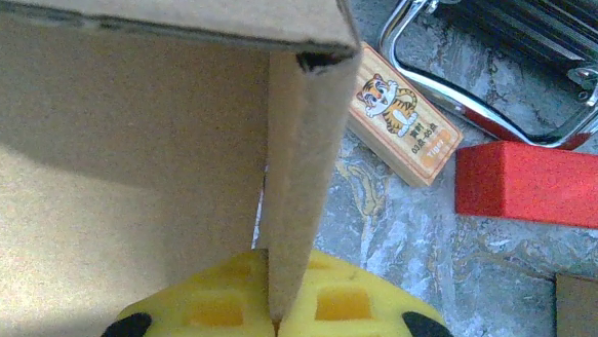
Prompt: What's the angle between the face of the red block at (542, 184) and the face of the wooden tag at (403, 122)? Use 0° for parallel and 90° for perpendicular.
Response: 1°.

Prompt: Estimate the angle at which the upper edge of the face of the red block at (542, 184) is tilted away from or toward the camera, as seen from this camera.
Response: Away from the camera by 4°.

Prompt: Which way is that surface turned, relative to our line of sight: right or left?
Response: Right.

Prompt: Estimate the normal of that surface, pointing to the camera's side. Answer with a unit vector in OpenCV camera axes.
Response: (0.24, -0.05, -0.97)

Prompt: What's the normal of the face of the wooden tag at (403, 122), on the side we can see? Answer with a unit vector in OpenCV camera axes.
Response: (0.25, -0.06, -0.97)

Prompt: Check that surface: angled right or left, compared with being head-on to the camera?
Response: Right.

